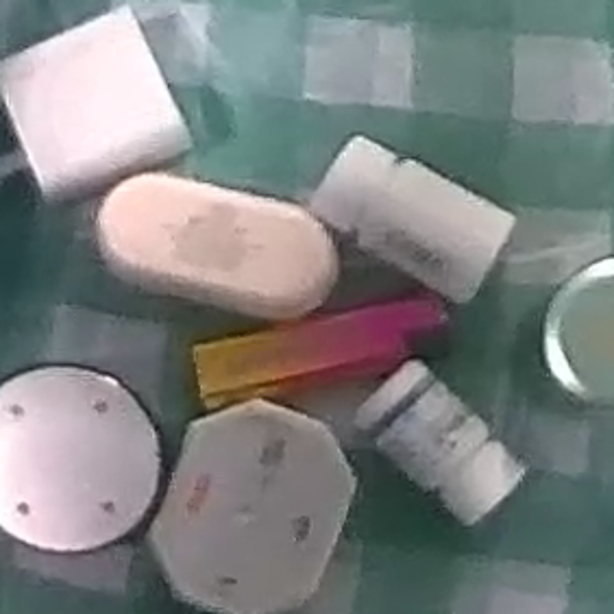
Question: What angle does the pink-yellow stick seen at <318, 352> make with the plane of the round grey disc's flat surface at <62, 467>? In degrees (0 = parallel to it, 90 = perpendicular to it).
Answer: 0 deg

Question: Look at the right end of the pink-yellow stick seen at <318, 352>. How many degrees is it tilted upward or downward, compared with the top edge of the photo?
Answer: upward by 14 deg

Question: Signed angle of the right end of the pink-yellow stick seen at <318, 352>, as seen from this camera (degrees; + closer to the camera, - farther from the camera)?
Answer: -1

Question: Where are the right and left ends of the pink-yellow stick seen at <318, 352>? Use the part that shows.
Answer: <449, 317> and <186, 382>

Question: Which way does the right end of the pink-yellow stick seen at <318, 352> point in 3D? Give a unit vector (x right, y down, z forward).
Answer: [0.97, -0.25, 0.02]

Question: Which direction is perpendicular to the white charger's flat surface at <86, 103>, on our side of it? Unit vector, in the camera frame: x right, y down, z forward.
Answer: [-0.02, -0.13, -0.99]

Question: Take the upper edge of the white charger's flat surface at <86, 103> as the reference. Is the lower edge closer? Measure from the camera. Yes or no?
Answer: yes

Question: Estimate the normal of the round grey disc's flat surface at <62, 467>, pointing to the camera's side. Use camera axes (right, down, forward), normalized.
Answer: [-0.01, -0.12, -0.99]

